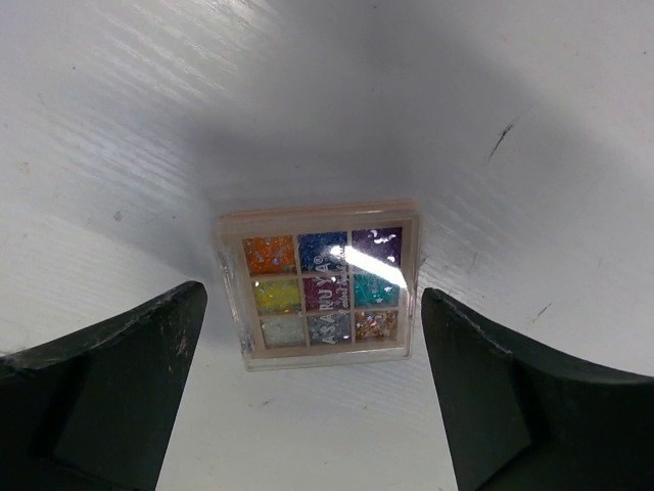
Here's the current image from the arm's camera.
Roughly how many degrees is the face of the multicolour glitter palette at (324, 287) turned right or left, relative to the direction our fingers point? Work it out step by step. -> Normal (right, down, forward): [0.02, 0.55, -0.83]
Fingers: [0.01, -0.77, 0.64]
Result: Right by 1°.
